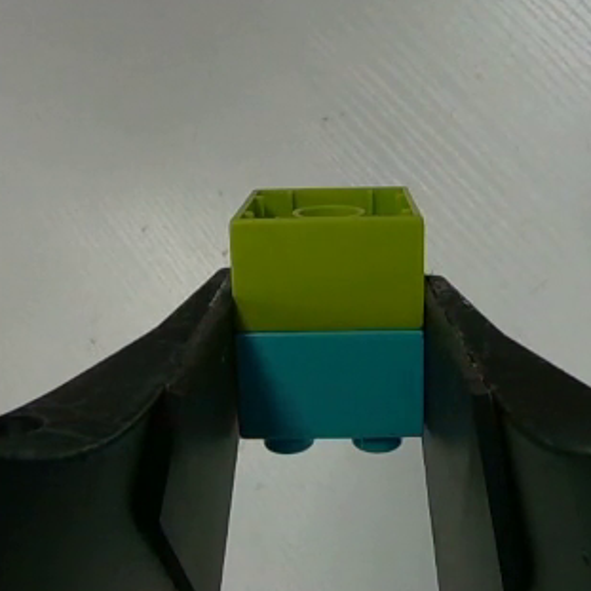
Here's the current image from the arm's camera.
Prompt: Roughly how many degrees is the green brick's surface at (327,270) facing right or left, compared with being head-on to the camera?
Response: left by 4°

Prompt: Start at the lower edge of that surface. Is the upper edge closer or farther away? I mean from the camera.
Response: closer

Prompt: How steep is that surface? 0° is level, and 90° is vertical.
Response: 21°

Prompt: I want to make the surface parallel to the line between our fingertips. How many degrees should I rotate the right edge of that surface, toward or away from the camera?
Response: turn it away from the camera by 2°

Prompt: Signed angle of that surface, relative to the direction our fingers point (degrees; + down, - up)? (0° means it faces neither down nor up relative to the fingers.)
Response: -40

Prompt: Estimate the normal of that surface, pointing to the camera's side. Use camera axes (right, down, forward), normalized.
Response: [-0.10, 0.29, -0.95]

